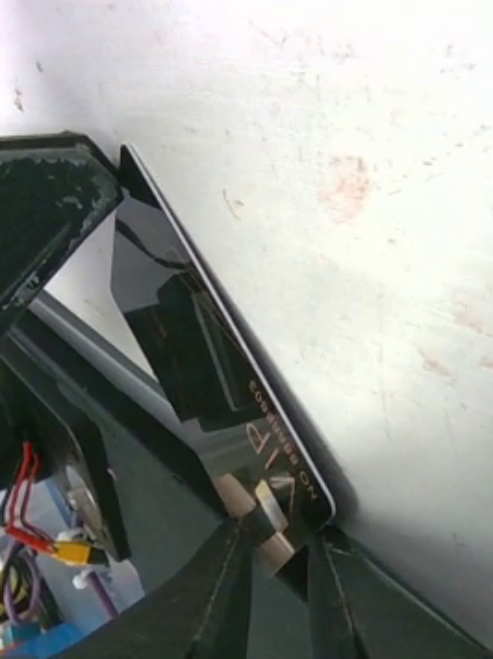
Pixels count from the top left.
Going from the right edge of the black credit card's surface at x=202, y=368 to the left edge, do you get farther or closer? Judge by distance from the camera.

farther

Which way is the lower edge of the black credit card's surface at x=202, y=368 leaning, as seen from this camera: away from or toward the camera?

away

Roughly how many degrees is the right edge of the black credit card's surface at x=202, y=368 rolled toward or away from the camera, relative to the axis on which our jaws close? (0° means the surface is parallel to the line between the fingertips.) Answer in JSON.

{"direction": "toward", "degrees": 54}

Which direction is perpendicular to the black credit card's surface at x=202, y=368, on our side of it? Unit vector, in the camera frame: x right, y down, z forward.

x=-0.84, y=0.31, z=-0.45

